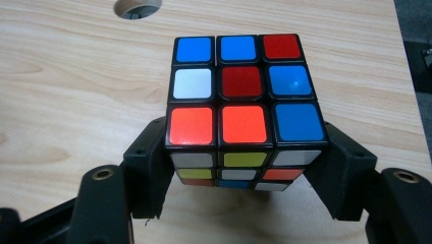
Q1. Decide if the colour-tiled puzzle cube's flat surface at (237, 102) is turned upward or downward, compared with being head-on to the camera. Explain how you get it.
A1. Normal (right, down, forward): (-0.03, -0.42, -0.90)
Result: Up.

